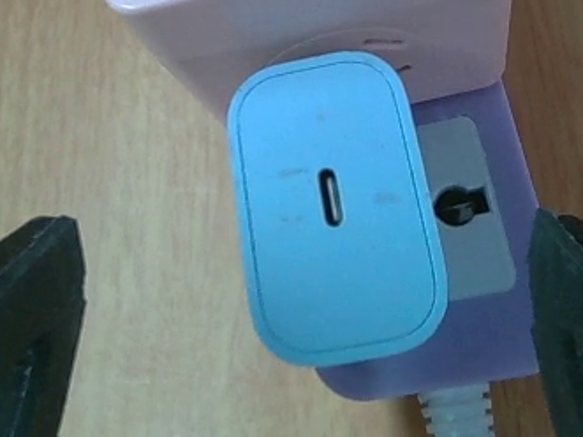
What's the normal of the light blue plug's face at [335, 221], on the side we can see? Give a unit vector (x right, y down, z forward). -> x=-0.21, y=-0.12, z=-0.97
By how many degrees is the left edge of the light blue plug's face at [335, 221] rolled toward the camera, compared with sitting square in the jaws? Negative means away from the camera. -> -11
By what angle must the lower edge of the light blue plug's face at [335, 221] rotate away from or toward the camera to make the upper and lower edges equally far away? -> Turn it away from the camera by 7 degrees
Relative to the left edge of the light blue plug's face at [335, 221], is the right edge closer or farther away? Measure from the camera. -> Closer
